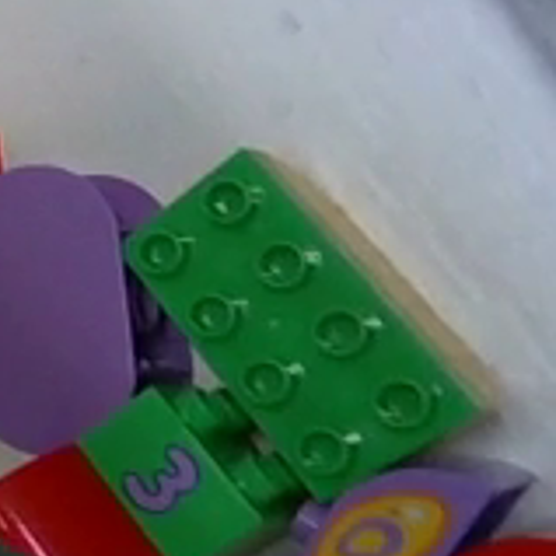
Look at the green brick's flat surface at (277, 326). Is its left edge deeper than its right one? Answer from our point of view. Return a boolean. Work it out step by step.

Normal (right, down, forward): [-0.28, -0.04, -0.96]
Result: True

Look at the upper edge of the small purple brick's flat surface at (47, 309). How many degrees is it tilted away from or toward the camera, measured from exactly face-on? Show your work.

Normal (right, down, forward): [-0.31, -0.04, -0.95]
Result: 1° away.

